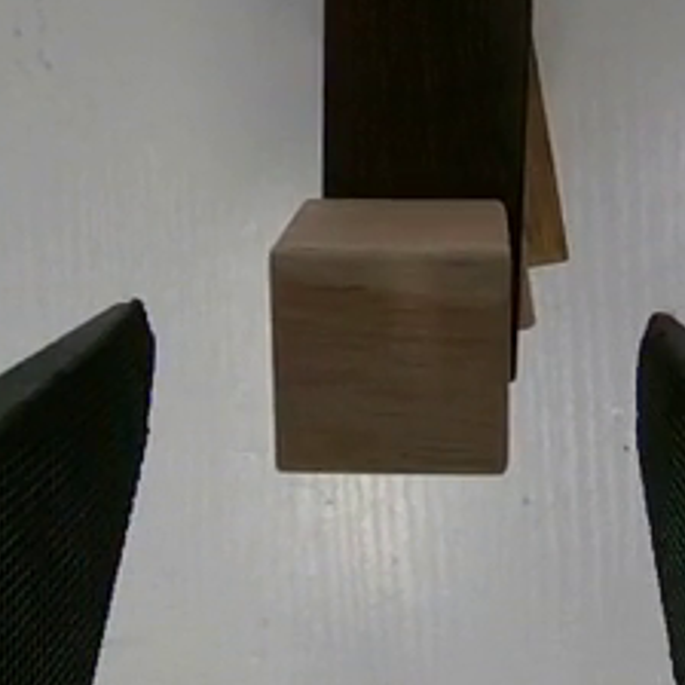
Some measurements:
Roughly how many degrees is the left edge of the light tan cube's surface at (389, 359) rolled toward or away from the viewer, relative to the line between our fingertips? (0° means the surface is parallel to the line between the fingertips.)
2° away
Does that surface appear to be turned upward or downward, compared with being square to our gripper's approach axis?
up
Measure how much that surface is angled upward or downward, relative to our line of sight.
19° down
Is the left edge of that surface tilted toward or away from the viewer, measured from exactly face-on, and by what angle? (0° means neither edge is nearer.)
5° away
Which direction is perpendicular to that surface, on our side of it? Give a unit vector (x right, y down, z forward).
[-0.11, 0.31, -0.94]
